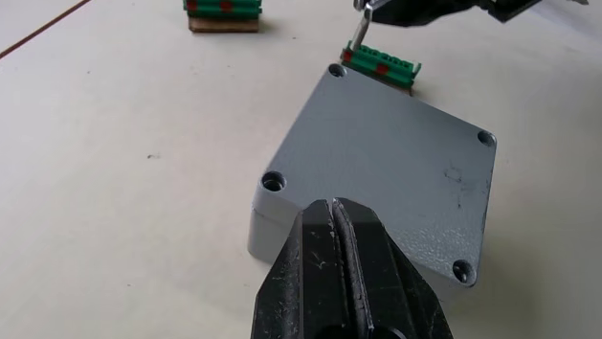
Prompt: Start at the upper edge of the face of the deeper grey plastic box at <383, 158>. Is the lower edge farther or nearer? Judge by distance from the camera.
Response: Nearer

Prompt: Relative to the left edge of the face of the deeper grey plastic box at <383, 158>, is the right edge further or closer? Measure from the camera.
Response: Further

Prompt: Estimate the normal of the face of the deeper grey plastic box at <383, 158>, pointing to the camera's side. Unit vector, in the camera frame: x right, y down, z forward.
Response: x=0.26, y=-0.54, z=-0.80

